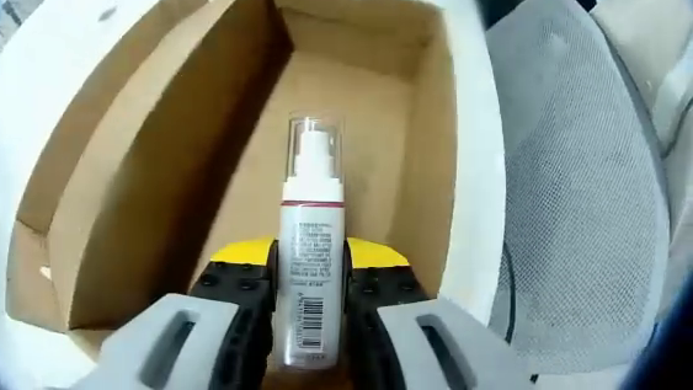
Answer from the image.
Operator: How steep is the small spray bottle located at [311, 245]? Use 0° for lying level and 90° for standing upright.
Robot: 6 degrees
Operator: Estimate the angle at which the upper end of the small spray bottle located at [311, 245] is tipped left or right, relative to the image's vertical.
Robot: 2 degrees right
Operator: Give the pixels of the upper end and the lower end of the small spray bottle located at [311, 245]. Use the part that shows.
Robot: [314, 117] and [306, 369]
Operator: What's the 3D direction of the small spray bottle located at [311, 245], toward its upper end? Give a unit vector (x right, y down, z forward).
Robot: [-0.01, -0.99, 0.16]
